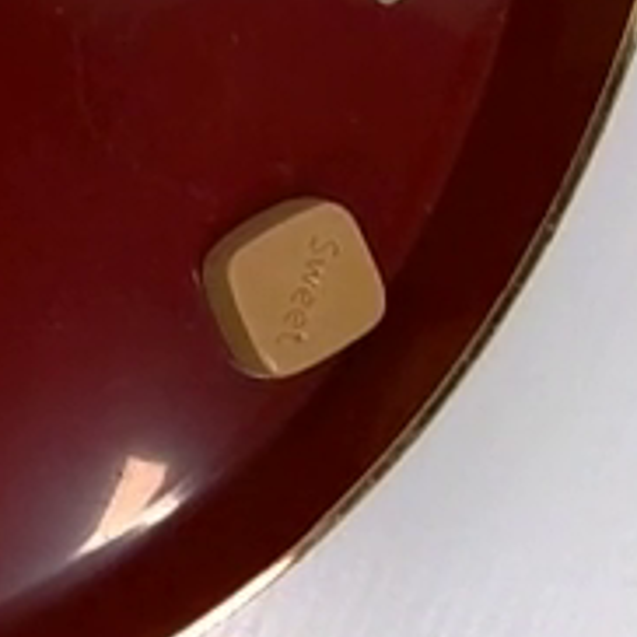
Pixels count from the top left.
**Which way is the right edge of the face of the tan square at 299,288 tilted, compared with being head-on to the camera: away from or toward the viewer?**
away from the viewer

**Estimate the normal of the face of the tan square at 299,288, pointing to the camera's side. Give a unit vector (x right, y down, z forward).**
x=0.36, y=0.08, z=-0.93

